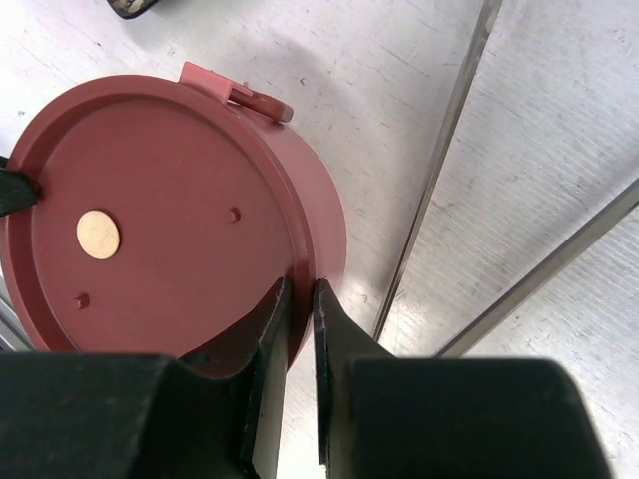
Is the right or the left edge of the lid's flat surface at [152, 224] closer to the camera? right
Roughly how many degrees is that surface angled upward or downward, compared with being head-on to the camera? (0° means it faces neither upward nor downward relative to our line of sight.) down by 12 degrees
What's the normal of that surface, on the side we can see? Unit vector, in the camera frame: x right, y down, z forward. (-0.26, 0.19, -0.95)
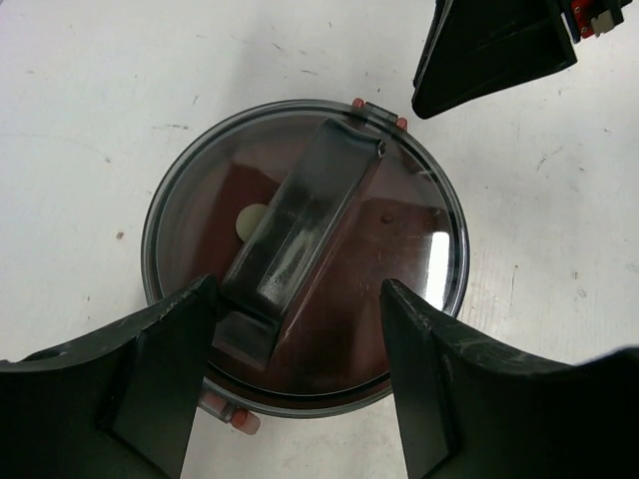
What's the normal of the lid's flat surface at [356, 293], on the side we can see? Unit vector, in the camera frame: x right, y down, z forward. (-0.02, -0.26, -0.96)
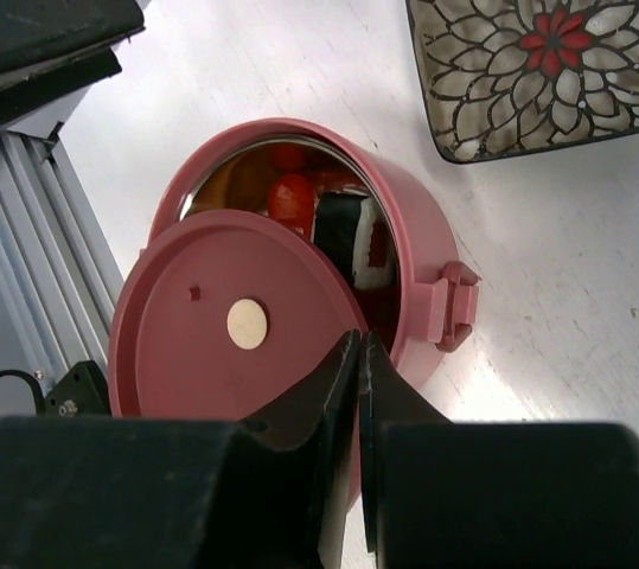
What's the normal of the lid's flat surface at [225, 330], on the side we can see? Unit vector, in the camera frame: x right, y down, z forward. (-0.56, 0.02, -0.83)
